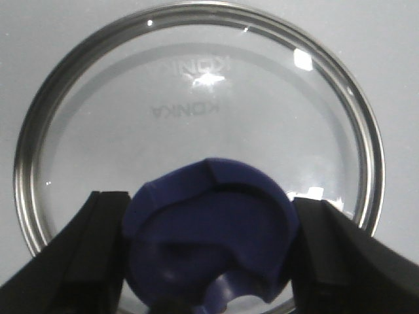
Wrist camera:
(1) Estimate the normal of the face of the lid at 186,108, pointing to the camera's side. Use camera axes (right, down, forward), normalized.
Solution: [0.04, 0.18, -0.98]
